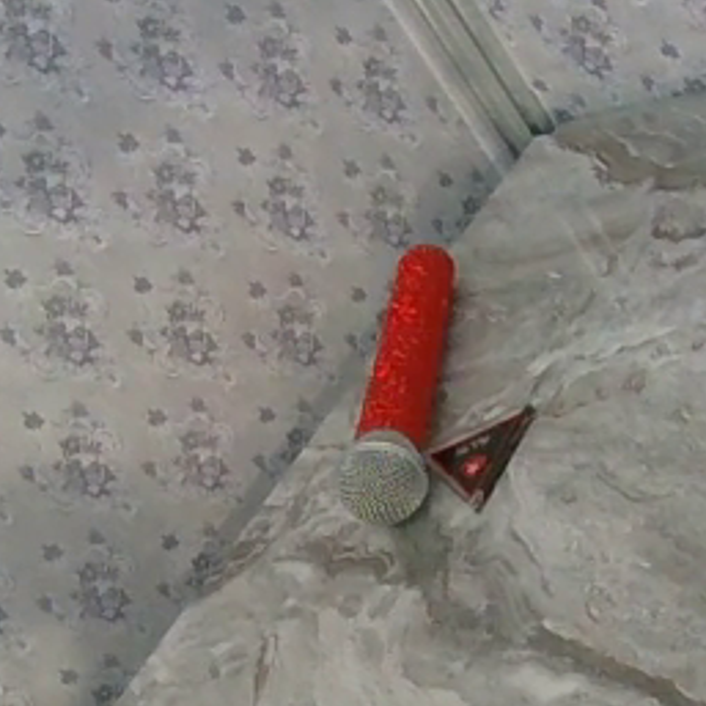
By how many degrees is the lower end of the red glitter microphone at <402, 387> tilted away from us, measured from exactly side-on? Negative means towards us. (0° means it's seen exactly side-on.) -51
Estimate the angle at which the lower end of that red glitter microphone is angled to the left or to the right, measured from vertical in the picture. To the left by 12 degrees.
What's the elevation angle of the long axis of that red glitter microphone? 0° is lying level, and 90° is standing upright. 1 degree.
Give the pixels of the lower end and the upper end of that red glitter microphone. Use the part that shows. <373, 523> and <432, 245>
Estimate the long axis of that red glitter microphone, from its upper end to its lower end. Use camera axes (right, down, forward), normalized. [-0.16, 0.60, -0.78]
